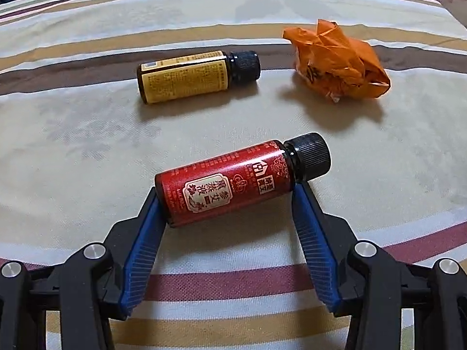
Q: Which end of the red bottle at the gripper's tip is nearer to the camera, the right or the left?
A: the left end
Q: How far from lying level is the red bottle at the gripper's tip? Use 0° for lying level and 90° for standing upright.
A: 2°
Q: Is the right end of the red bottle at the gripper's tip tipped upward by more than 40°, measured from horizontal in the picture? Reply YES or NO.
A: NO
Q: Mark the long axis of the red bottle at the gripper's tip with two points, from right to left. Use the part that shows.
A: x=328, y=148 and x=160, y=204
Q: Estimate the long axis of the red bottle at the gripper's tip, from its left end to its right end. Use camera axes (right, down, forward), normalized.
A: x=0.94, y=-0.31, z=0.15
